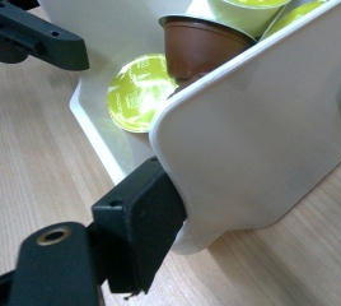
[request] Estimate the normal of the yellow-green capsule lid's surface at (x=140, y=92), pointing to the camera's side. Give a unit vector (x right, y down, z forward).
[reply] x=-0.39, y=-0.25, z=-0.88
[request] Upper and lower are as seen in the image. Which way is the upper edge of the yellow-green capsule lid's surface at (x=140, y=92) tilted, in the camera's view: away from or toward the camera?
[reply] away
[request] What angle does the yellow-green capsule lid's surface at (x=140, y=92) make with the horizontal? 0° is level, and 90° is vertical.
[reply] 23 degrees
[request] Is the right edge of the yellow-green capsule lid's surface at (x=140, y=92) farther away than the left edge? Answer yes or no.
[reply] no
